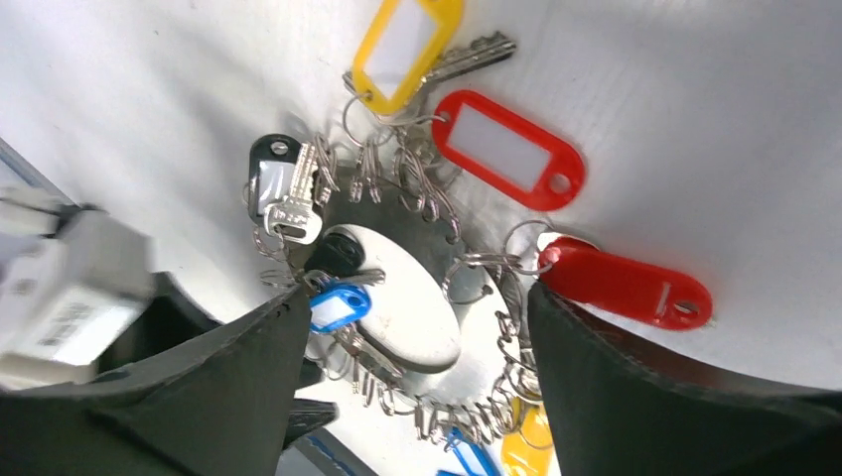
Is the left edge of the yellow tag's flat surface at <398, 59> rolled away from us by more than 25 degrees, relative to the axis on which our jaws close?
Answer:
yes
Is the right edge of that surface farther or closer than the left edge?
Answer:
closer
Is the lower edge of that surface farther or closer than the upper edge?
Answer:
farther
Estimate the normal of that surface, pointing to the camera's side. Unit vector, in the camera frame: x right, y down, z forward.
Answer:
[-0.56, 0.48, -0.67]
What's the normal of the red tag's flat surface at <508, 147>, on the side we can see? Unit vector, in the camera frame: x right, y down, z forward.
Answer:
[-0.55, 0.49, -0.68]
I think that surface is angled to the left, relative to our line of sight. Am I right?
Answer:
yes
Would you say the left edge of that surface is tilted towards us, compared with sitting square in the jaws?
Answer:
no
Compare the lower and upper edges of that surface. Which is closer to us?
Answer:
the upper edge
